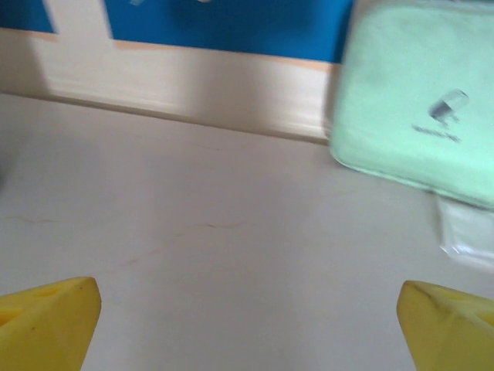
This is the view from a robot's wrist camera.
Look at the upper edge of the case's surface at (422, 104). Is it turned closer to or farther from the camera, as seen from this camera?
Closer
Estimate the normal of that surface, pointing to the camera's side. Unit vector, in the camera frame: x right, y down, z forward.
(-0.46, 0.57, -0.68)
